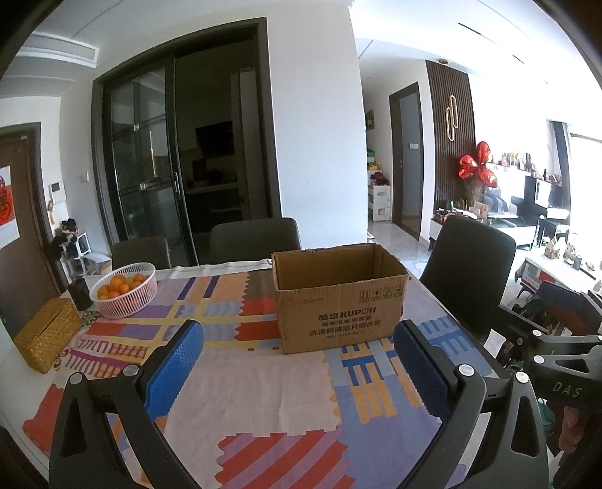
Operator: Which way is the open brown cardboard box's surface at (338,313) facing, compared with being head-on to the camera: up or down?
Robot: Down
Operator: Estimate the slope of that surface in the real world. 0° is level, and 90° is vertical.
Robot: 88 degrees
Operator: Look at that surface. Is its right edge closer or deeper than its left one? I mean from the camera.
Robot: Deeper
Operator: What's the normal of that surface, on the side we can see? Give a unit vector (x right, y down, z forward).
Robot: [0.11, 0.39, -0.91]
